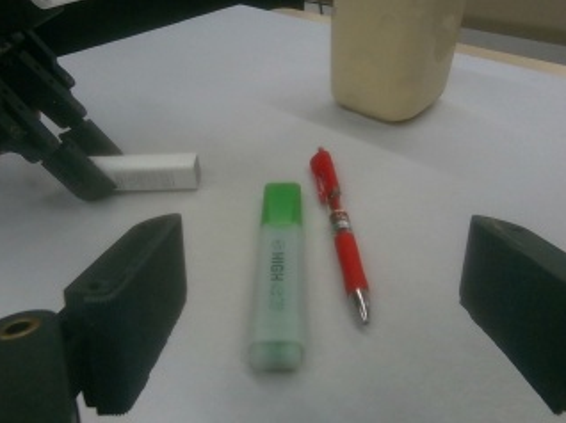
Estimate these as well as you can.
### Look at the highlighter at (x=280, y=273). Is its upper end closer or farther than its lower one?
farther

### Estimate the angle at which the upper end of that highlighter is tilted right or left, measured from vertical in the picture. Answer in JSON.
{"direction": "right", "degrees": 2}

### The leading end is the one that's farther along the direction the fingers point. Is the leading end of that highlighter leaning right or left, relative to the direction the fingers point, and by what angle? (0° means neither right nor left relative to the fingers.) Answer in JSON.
{"direction": "none", "degrees": 0}

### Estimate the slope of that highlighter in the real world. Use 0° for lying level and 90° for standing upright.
1 deg

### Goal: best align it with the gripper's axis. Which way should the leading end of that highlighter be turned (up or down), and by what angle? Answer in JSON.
{"turn": "down", "degrees": 22}

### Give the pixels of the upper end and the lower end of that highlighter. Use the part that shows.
(x=282, y=181) and (x=277, y=371)

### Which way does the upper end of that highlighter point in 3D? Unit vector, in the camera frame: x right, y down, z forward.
x=0.01, y=-0.65, z=0.76

